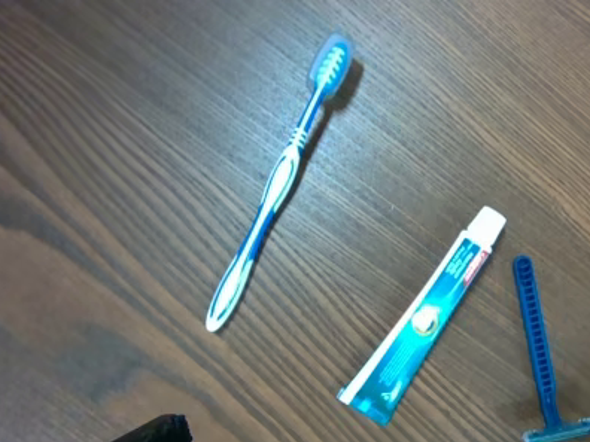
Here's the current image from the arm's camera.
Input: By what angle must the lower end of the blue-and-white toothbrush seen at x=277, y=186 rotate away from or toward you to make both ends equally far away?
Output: turn it 5 deg toward me
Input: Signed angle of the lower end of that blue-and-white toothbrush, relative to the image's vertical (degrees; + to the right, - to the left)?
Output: -24
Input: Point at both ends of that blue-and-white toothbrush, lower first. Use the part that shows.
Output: x=212, y=331 and x=344, y=38
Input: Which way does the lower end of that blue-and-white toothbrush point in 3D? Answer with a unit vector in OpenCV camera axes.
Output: (-0.41, 0.90, 0.12)
